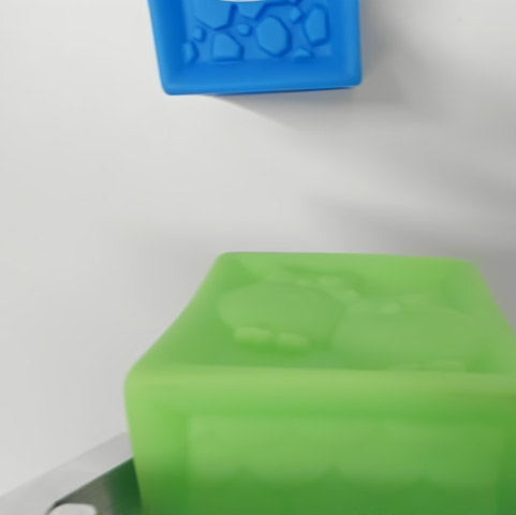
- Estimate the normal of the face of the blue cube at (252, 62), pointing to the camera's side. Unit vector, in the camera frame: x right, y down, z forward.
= [-0.16, 0.27, -0.95]
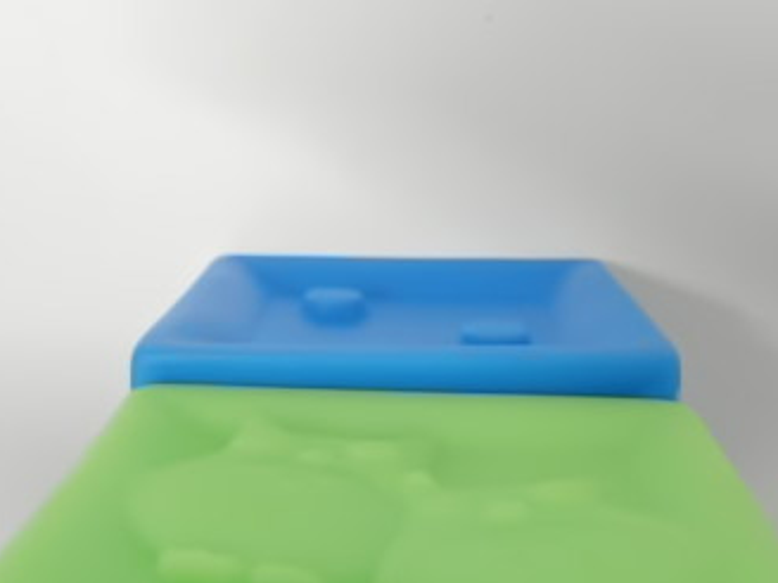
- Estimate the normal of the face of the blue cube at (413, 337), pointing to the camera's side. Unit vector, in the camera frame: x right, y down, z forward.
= [0.00, -0.98, -0.18]
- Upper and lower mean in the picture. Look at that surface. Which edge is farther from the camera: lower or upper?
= Upper.
